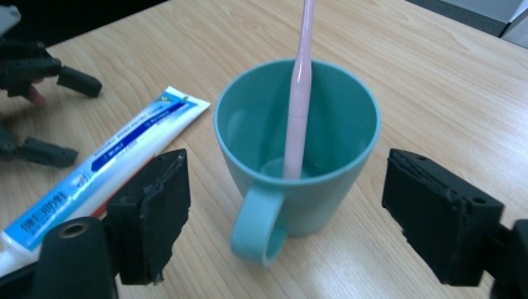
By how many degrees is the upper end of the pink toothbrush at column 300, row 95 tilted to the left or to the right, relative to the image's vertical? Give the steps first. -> Ends: upper column 309, row 0; lower column 291, row 179
Result: 6° right
